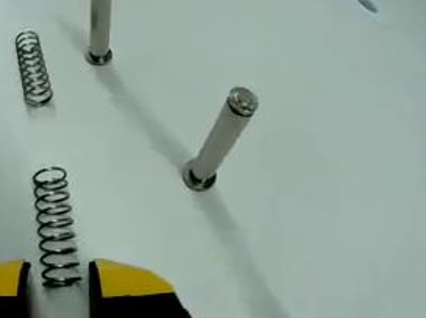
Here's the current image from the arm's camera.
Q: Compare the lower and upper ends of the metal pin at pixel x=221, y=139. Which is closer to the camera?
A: The upper end.
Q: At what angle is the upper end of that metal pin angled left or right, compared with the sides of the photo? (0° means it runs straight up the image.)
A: 31 degrees right.
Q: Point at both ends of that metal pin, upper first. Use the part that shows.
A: x=249, y=89 and x=190, y=188
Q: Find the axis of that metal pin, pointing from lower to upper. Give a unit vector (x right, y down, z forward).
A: x=0.32, y=-0.50, z=-0.80
